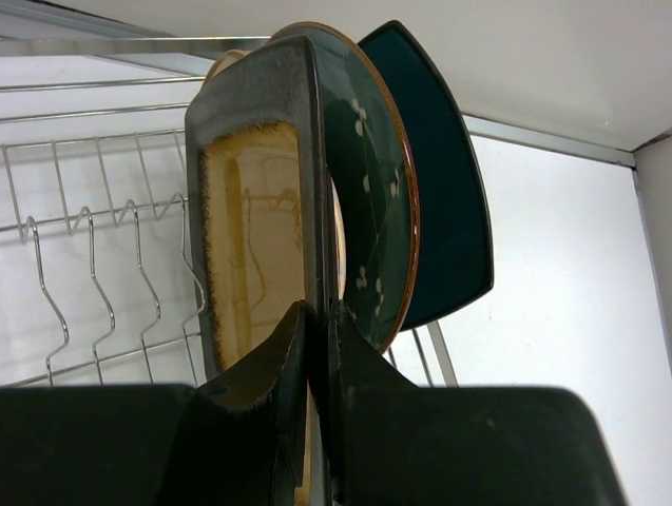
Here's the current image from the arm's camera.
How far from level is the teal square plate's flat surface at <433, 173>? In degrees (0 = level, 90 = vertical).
61°
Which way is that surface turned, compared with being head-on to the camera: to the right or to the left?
left
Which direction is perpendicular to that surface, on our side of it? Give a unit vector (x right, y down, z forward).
(-0.61, 0.09, -0.78)
